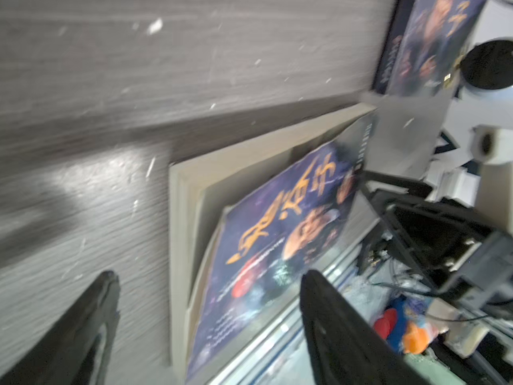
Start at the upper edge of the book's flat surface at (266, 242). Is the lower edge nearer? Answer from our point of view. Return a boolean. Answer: false
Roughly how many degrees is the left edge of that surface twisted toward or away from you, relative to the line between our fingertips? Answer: toward me by 41°
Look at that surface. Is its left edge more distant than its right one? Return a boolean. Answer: false
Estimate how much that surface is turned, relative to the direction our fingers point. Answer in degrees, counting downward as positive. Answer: 4
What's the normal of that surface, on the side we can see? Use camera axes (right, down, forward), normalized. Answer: [0.76, 0.50, -0.43]
